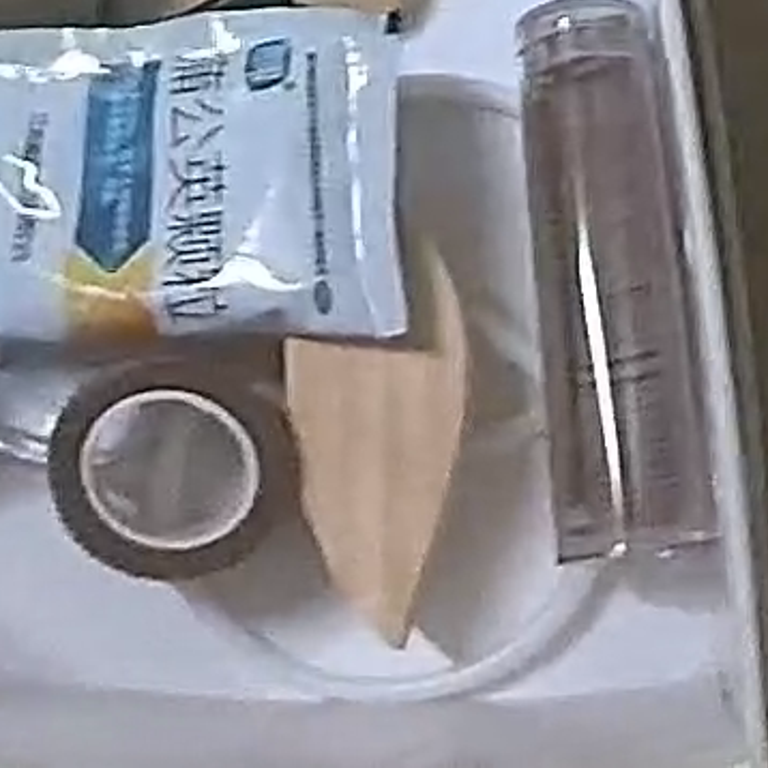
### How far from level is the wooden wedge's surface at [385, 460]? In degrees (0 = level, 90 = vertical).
7°

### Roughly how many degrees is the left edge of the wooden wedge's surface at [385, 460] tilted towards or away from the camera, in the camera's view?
Away by 9°

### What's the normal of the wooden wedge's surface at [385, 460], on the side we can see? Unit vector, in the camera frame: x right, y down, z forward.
x=-0.16, y=-0.02, z=-0.99

